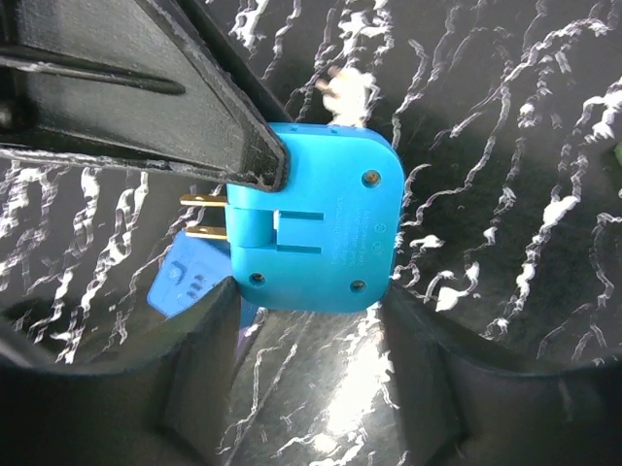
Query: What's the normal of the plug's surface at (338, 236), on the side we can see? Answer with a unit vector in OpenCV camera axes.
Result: x=-0.07, y=0.45, z=-0.89
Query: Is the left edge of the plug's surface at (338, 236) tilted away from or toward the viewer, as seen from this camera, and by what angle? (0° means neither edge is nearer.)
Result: away from the viewer by 1°
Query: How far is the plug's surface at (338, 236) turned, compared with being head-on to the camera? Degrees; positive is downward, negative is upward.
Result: 27
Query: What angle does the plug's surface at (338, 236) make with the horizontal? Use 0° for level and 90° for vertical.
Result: 32°
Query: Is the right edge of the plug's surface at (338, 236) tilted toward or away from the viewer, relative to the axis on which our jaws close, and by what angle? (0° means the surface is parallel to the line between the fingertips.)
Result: toward the viewer by 4°
